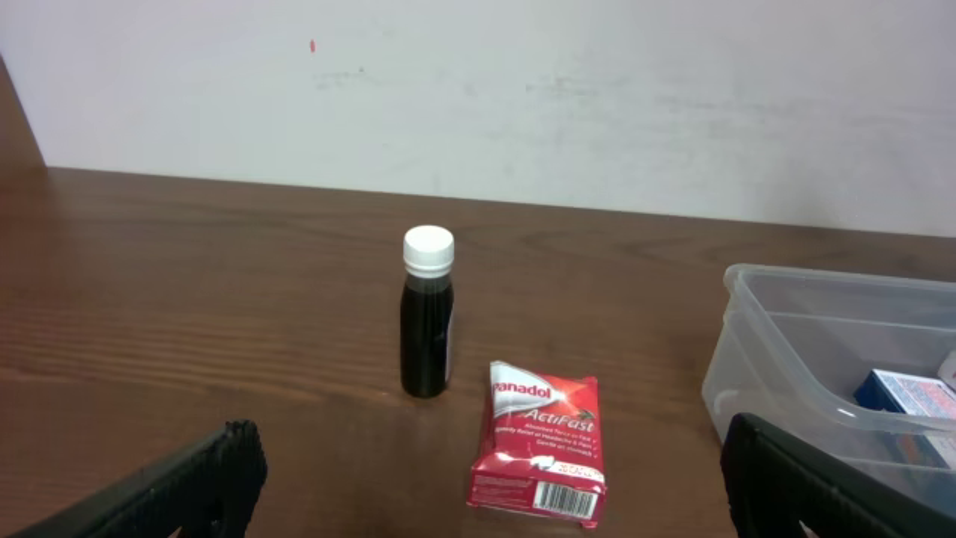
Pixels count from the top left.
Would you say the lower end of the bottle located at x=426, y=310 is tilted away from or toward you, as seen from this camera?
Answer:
Away
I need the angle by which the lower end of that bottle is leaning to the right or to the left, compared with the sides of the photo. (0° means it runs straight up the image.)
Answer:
Left by 1°
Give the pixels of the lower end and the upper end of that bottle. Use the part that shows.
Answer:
x=425, y=396 and x=427, y=226
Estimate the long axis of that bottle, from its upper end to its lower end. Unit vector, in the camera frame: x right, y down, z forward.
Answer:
(-0.06, 0.89, 0.45)
